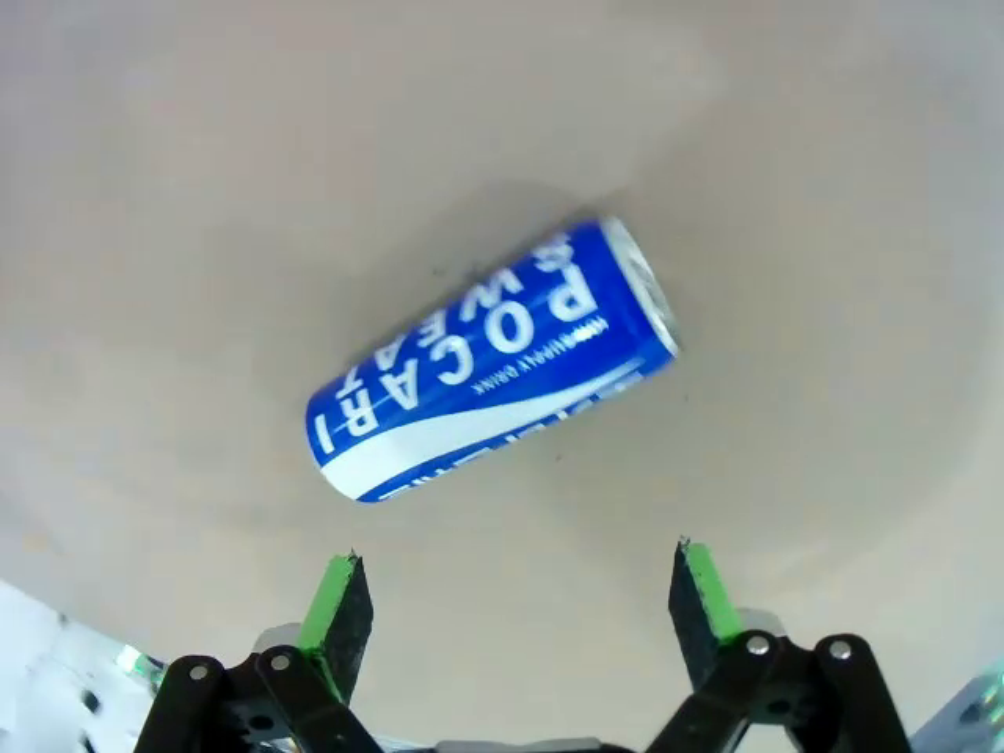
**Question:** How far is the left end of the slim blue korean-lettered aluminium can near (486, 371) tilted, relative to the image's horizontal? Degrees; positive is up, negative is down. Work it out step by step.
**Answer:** Ends: left (320, 468); right (654, 275)
Result: -30

